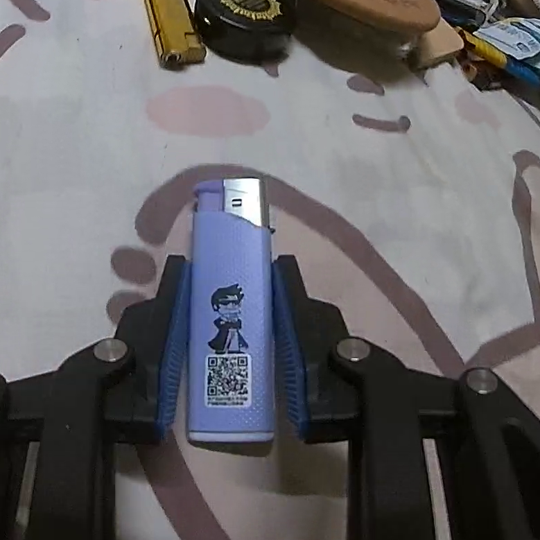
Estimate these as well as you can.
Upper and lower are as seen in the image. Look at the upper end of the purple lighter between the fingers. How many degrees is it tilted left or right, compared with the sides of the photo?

0 degrees

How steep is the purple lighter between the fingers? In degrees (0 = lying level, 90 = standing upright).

1 degree

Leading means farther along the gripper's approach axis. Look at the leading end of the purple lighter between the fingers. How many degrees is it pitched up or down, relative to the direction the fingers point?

39 degrees up

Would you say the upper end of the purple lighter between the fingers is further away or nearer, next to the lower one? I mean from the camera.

Further away

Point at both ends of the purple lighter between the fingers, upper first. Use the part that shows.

(x=231, y=178) and (x=232, y=442)

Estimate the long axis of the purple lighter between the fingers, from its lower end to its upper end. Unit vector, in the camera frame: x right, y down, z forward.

x=-0.04, y=-0.93, z=0.36

